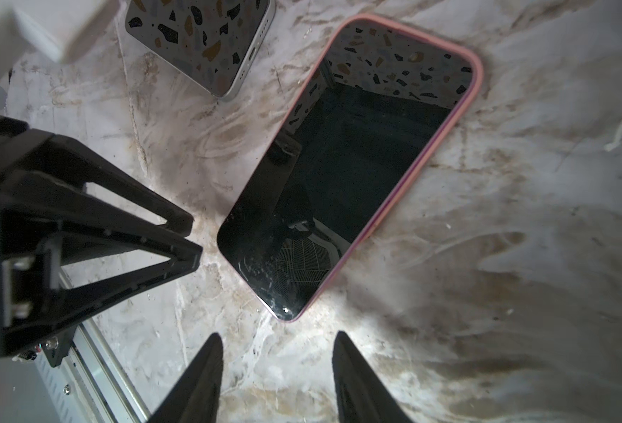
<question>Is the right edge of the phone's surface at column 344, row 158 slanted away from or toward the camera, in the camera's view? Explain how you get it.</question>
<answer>Normal (right, down, forward): x=-0.33, y=-0.07, z=-0.94
Result: toward</answer>
